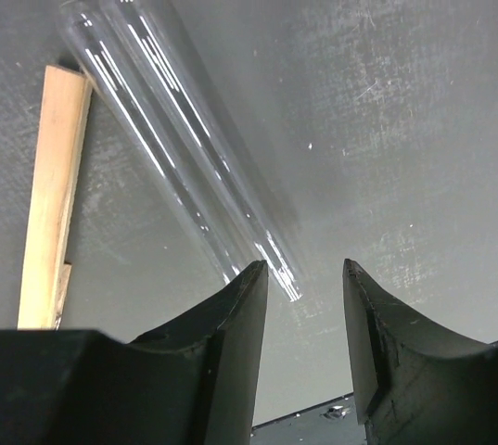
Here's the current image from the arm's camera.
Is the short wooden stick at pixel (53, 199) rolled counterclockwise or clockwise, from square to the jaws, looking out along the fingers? CW
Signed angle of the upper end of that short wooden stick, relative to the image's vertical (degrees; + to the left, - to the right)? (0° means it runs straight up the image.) -7
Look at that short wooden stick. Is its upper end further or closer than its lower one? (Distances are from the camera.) Closer
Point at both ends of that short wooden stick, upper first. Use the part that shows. (69, 69) and (37, 329)
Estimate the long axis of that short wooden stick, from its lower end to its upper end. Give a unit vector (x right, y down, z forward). x=0.31, y=-0.85, z=-0.43
